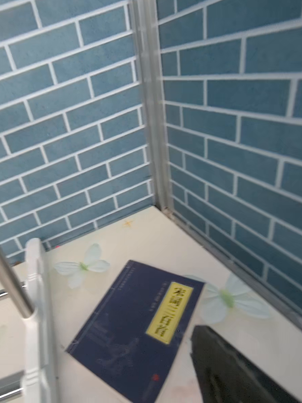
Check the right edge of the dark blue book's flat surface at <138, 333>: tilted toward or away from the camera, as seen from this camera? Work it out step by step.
Normal (right, down, forward): [-0.17, -0.84, -0.52]
Result: toward the camera
